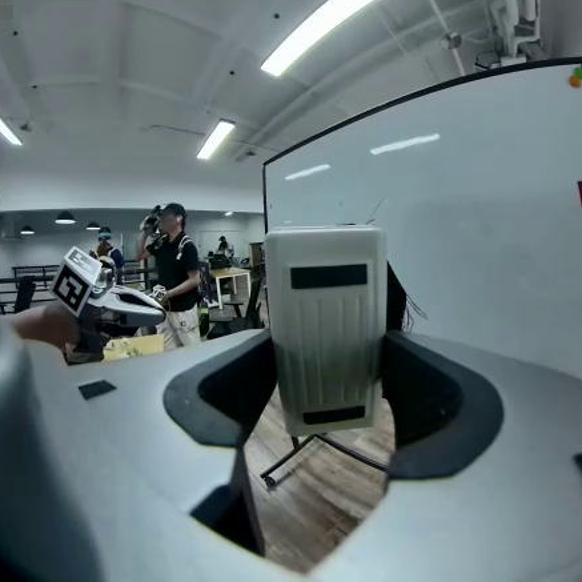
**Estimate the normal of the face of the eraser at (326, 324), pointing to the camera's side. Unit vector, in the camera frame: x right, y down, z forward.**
(-0.09, 0.28, -0.96)

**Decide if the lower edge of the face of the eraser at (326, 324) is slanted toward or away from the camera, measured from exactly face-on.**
away

